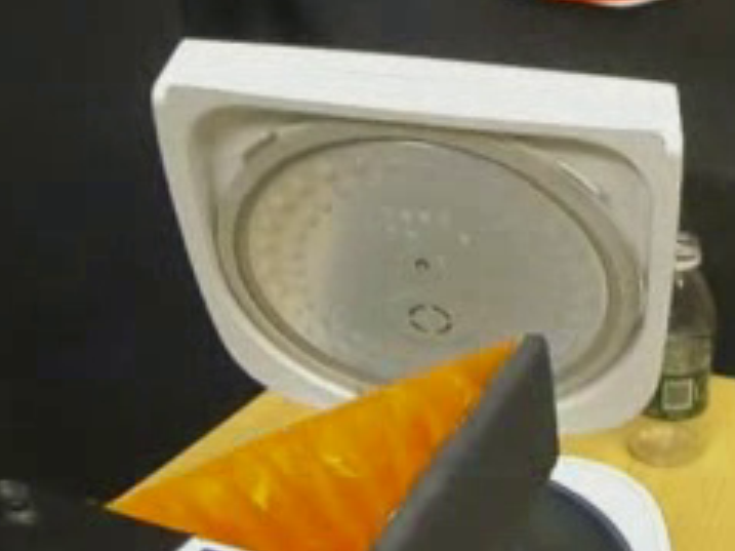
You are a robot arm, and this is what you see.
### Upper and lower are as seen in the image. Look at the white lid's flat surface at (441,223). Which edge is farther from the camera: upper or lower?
lower

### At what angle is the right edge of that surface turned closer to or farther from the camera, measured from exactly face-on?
13 degrees closer

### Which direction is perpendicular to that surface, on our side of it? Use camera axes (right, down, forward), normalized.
[-0.22, 0.69, -0.69]

